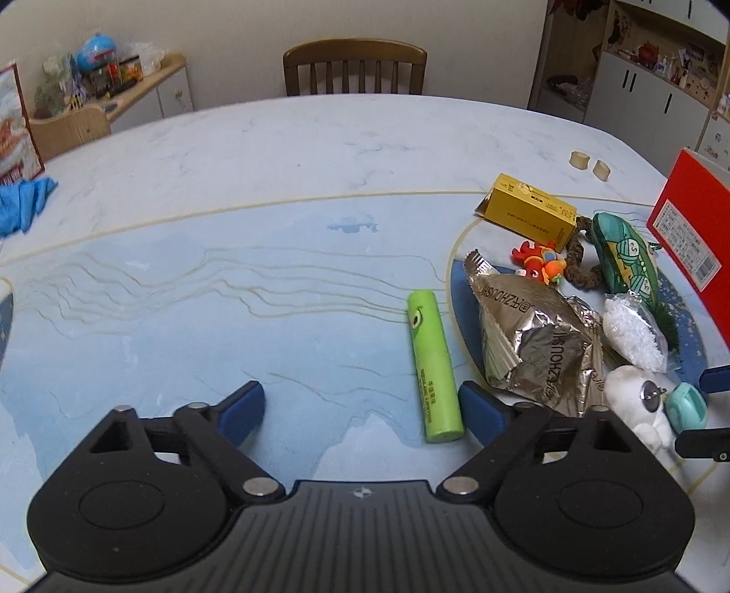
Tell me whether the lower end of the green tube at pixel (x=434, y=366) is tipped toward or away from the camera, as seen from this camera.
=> toward the camera
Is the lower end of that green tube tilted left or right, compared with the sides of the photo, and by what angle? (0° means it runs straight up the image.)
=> right by 11°
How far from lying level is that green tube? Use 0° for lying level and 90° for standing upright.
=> 0°
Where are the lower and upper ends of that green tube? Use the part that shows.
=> (x=447, y=441) and (x=418, y=290)
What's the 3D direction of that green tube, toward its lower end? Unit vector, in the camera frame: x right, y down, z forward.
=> (0.06, 0.76, -0.65)
